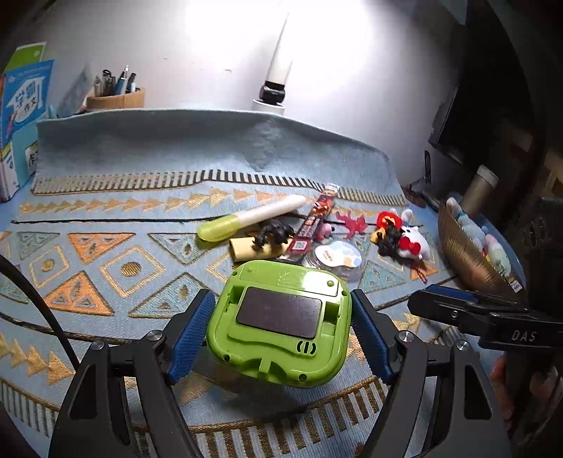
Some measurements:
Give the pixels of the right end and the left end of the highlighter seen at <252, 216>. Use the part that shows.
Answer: <306, 197> and <198, 236>
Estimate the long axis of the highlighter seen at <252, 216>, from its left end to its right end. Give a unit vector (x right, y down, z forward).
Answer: [0.84, -0.34, 0.43]
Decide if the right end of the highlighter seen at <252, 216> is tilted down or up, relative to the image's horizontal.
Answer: up
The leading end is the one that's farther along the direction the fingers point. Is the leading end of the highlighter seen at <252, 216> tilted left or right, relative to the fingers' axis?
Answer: right
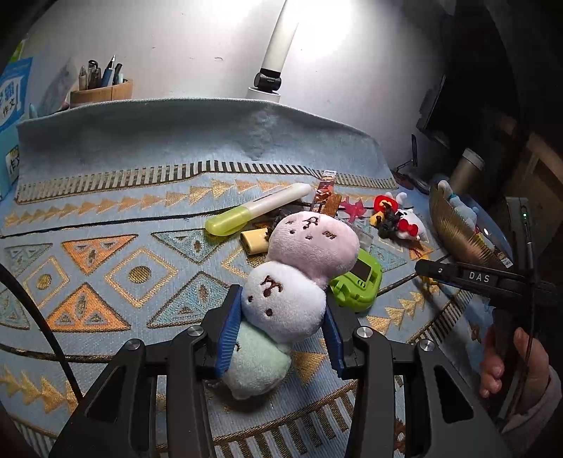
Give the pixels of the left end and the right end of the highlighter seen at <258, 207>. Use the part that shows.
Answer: <207, 233> and <310, 183>
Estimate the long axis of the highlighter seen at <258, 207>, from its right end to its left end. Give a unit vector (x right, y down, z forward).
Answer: [-0.76, 0.44, -0.48]
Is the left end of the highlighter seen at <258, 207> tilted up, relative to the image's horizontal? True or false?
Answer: false
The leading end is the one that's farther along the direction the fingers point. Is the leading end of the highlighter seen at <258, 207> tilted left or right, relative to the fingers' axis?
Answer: right
